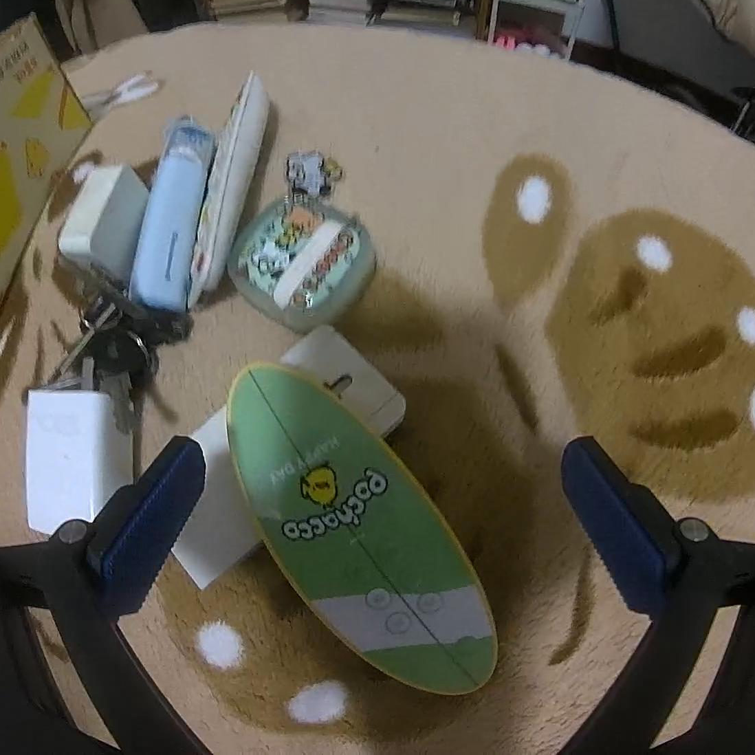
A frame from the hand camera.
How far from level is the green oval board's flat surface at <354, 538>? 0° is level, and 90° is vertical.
9°

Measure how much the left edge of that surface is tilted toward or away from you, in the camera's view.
toward by 1°

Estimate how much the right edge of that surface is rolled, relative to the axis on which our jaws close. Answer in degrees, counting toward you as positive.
-5

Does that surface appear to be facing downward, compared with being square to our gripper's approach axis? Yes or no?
no

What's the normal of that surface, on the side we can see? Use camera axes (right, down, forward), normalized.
x=0.07, y=-0.20, z=-0.98

